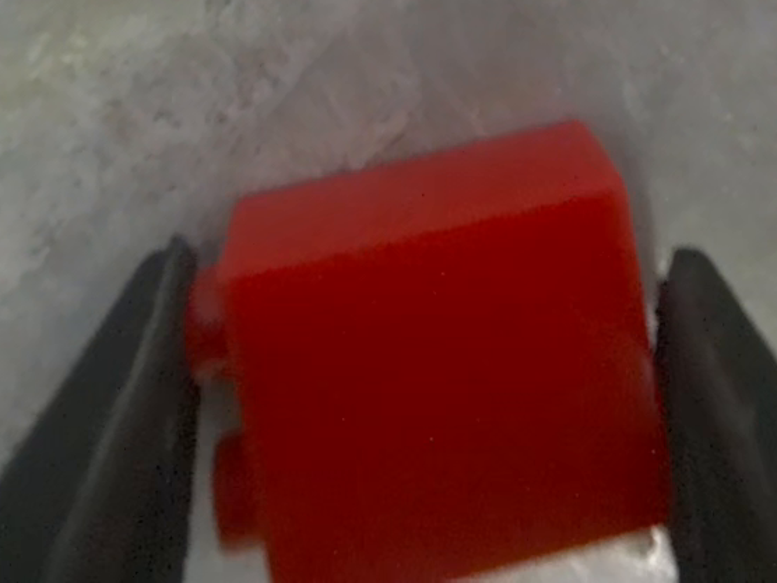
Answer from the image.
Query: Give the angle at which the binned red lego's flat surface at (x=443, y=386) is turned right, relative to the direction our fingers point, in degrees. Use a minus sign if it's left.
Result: 2
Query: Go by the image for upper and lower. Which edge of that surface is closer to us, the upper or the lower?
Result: Upper
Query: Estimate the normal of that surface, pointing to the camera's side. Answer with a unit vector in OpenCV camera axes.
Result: x=0.01, y=0.44, z=-0.90
